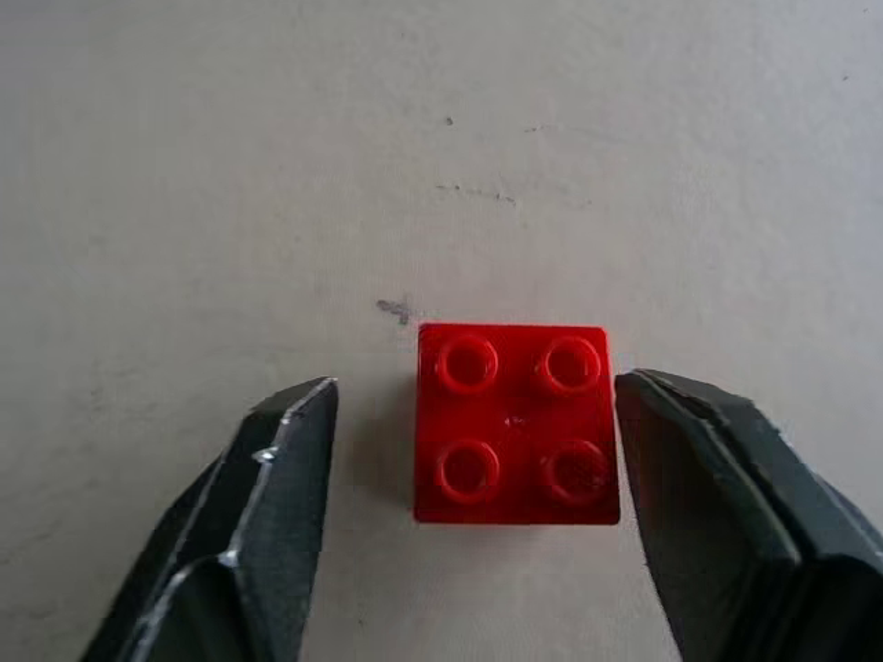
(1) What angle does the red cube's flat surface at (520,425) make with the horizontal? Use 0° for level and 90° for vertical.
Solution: 3 deg.
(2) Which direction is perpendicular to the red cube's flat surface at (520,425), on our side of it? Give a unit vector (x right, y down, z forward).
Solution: (0.02, -0.30, -0.95)
